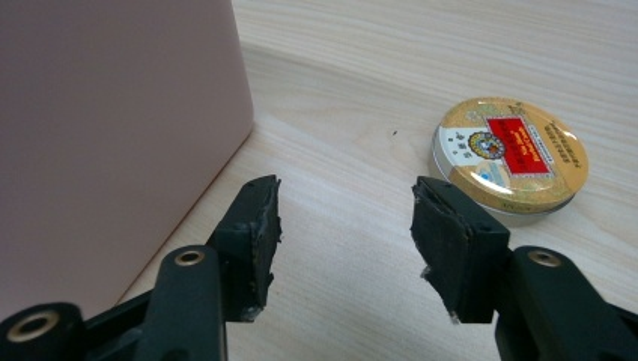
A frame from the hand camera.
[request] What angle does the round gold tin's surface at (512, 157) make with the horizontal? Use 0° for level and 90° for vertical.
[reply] 0 deg.
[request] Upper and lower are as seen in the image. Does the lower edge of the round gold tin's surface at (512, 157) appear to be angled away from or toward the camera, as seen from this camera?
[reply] Toward the camera.
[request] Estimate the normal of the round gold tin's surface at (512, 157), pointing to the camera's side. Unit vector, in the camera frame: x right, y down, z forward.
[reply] (-0.02, -0.57, -0.82)
